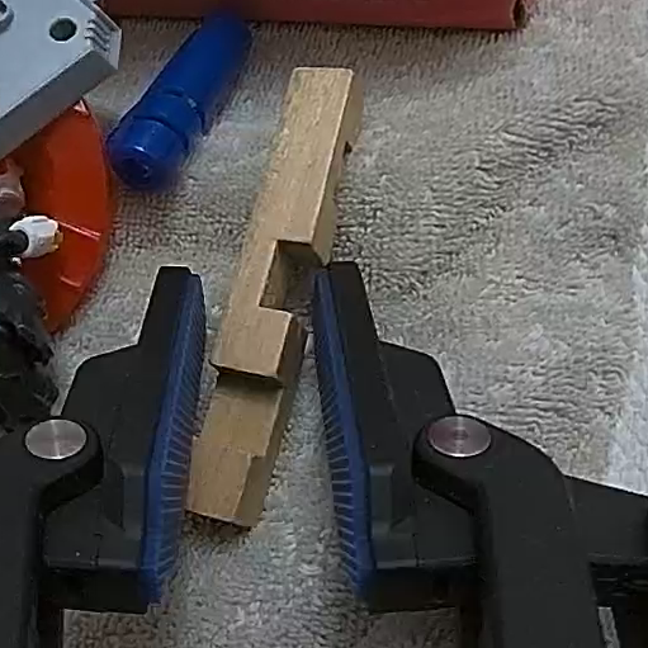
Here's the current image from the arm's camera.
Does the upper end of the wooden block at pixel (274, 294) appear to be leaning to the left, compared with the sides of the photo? No.
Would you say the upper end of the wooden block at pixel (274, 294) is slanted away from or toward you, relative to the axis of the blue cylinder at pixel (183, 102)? Toward.
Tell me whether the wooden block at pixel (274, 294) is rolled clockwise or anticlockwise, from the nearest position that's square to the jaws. Clockwise.
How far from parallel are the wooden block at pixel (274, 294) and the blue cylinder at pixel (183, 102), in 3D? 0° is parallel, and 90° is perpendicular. 19 degrees.
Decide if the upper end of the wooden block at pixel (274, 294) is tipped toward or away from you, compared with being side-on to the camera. Away.
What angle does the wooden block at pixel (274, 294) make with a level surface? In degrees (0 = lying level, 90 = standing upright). 8 degrees.
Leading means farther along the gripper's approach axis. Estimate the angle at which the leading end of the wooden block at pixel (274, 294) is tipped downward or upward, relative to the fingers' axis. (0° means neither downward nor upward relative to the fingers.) 44 degrees up.
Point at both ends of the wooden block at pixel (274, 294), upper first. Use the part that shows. (327, 65) and (217, 520)
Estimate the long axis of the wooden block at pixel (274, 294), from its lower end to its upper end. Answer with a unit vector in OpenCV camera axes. x=0.20, y=-0.95, z=0.25
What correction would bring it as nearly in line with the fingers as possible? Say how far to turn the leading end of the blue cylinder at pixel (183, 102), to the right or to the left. Turn it 24 degrees left.
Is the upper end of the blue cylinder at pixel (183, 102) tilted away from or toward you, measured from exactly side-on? Away.
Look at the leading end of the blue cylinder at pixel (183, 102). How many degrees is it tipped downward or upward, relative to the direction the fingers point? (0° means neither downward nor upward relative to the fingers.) 27 degrees up.
